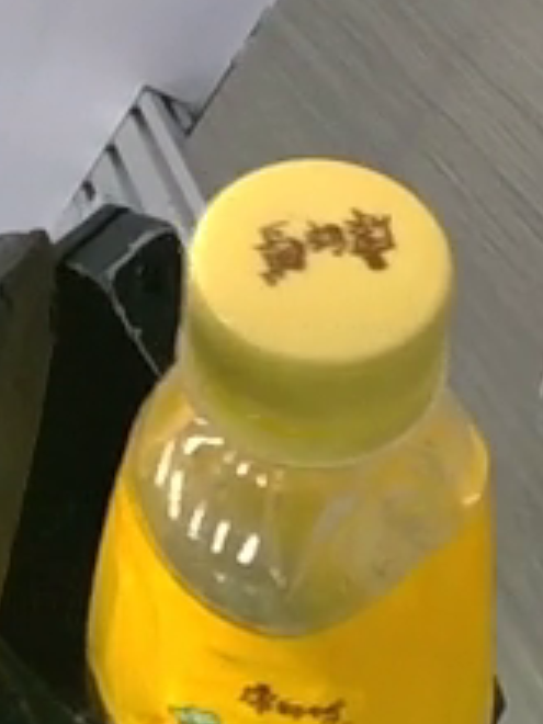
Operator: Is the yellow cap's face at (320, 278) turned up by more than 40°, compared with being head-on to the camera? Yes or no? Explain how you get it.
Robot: Normal (right, down, forward): [-0.02, -0.40, -0.91]
Result: No
